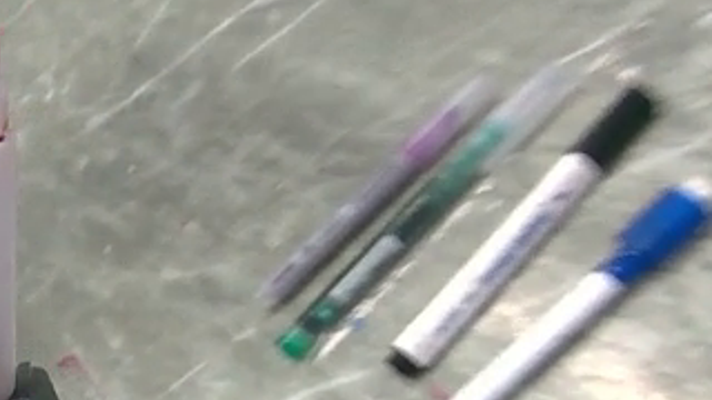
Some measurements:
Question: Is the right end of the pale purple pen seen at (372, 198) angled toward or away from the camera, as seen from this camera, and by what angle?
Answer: 9° away

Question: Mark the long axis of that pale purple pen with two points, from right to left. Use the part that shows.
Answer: (490, 80) and (264, 304)

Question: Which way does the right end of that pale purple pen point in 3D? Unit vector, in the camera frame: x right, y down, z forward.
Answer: [0.68, -0.72, 0.14]

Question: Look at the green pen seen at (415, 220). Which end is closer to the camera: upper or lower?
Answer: lower

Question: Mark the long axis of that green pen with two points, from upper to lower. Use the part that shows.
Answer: (563, 68) and (285, 353)

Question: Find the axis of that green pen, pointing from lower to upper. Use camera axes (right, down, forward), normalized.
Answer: [0.66, -0.73, 0.16]

